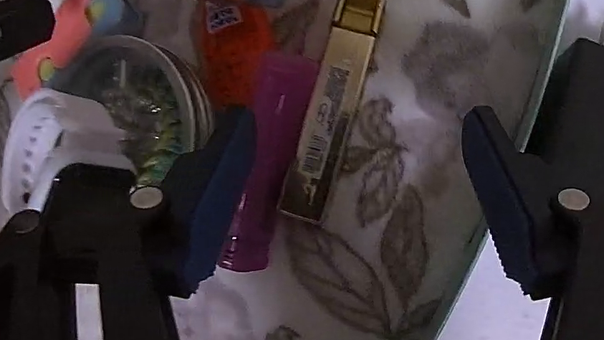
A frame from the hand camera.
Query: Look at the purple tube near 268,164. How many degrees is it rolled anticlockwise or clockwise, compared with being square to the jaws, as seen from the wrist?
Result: clockwise by 15°
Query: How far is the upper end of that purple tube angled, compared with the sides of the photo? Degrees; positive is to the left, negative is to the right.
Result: -13
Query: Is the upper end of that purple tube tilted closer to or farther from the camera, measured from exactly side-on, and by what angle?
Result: closer to the camera by 12°
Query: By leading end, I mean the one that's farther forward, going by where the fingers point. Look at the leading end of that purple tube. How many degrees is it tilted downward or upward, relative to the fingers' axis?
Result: upward by 62°
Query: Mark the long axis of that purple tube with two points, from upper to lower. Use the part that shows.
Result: 294,54 and 244,273
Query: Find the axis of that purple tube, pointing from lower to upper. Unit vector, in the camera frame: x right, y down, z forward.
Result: (0.23, -0.96, -0.19)
